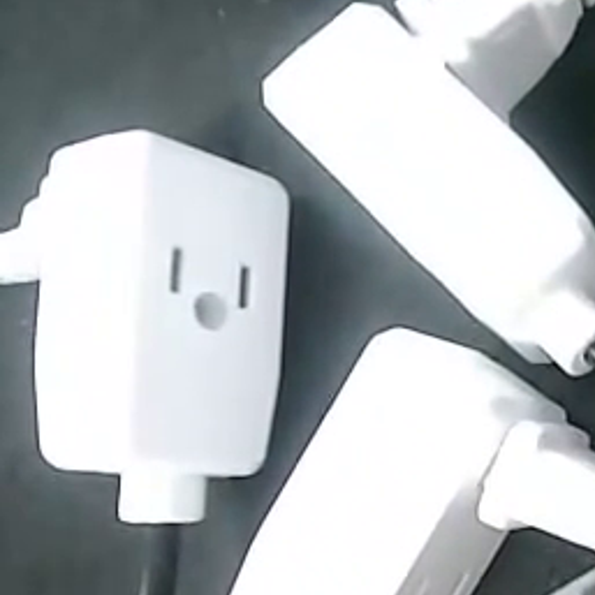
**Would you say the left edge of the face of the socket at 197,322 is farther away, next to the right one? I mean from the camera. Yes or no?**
No

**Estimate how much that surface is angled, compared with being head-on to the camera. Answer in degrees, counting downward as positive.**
-4

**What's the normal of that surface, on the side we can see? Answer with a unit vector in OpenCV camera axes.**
(0.56, -0.08, -0.82)

